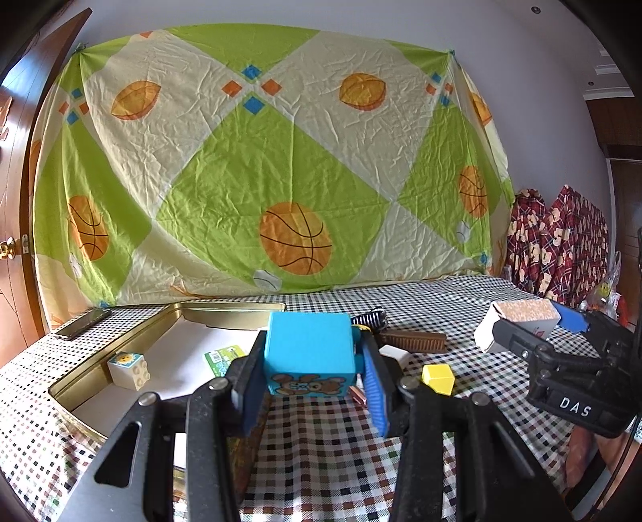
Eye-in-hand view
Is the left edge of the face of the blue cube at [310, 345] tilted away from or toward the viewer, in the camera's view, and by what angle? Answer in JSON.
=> {"direction": "toward", "degrees": 1}
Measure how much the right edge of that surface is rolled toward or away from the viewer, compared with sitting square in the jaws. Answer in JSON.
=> {"direction": "away", "degrees": 1}
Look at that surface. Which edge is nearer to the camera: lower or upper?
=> The lower edge.
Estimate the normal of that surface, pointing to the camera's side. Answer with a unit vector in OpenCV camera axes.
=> [0.05, -0.75, -0.66]
